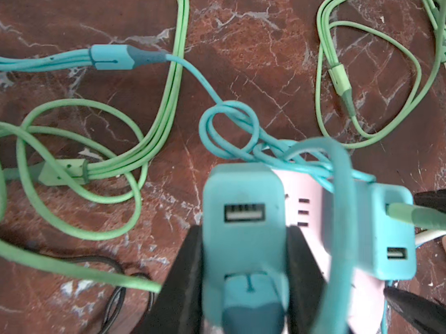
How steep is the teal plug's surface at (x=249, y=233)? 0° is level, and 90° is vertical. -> 11°
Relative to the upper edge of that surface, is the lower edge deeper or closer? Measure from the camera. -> deeper
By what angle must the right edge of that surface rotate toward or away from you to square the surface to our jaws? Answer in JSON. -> {"turn": "toward", "degrees": 6}
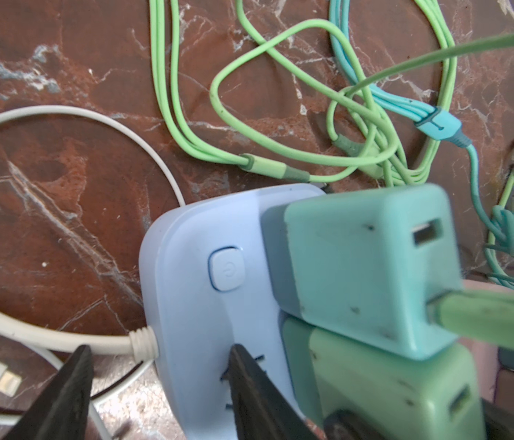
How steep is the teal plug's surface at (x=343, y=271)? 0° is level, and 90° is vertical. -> 84°
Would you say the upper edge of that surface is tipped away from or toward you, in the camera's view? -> toward
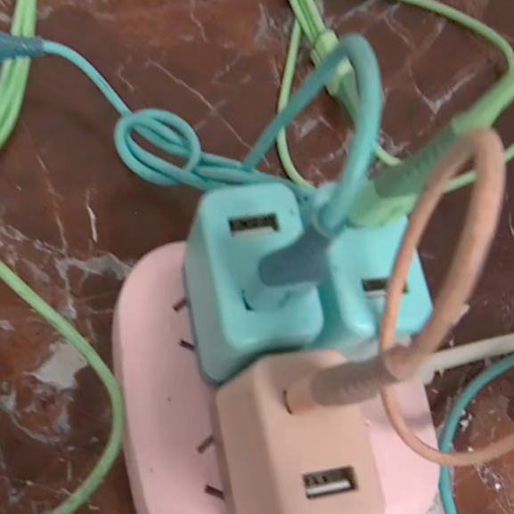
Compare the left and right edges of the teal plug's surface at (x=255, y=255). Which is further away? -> right
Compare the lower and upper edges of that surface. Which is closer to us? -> lower
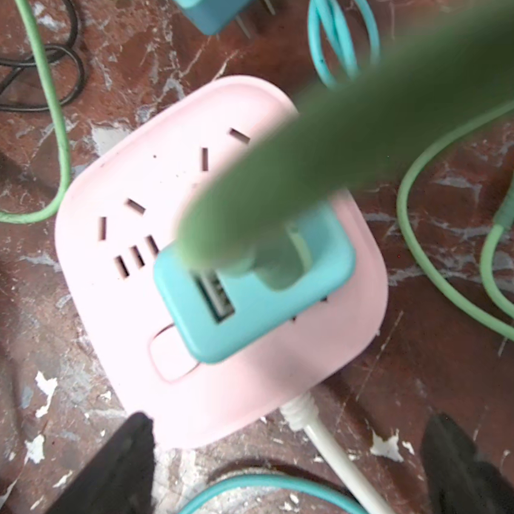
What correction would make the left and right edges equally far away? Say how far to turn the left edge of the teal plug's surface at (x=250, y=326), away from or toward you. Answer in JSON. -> {"turn": "toward", "degrees": 14}
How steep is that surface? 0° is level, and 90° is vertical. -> 2°
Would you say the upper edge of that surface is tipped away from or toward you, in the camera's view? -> toward
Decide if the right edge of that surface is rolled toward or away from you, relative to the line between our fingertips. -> toward
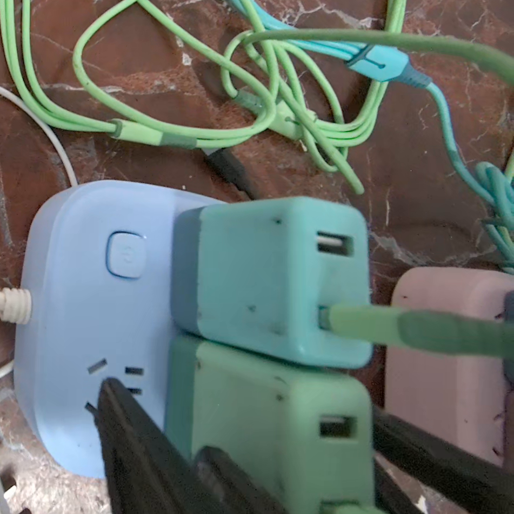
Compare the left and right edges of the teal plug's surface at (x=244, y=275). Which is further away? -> left
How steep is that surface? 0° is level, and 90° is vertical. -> 88°
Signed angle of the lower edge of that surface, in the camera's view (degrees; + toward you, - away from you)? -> 5
